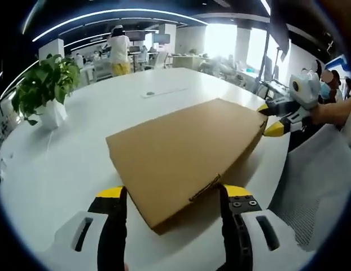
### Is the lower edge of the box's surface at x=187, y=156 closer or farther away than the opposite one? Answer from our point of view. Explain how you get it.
Normal (right, down, forward): [-0.03, -0.82, -0.58]
Result: closer

